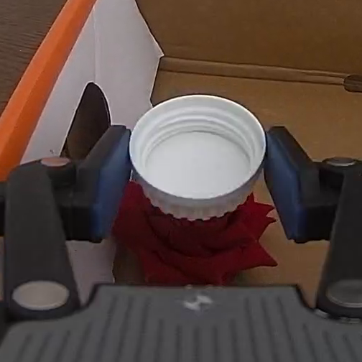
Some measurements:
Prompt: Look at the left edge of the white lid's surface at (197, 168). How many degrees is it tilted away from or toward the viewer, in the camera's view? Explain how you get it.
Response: Normal (right, down, forward): x=-0.07, y=-0.57, z=-0.82
Result: 3° away

